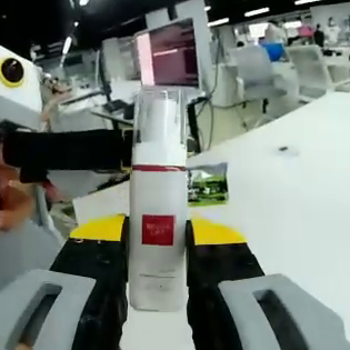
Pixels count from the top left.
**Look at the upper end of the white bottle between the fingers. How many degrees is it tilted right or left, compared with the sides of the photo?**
Right by 2 degrees.

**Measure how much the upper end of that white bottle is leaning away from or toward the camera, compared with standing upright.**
Away by 29 degrees.

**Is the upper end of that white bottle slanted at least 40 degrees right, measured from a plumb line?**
No.

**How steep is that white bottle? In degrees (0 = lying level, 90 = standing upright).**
58 degrees.

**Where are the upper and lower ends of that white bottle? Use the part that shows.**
(161, 88) and (153, 310)

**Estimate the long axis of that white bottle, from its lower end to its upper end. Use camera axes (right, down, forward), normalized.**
x=0.02, y=-1.00, z=0.02

